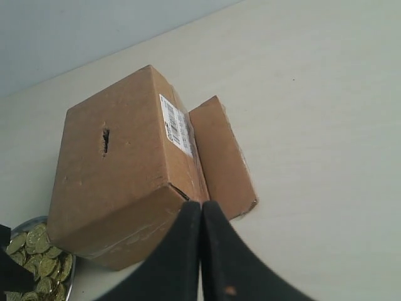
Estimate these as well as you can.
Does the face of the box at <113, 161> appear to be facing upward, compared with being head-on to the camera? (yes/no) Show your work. Normal (right, down, forward): (-0.43, -0.55, -0.72)
Result: yes
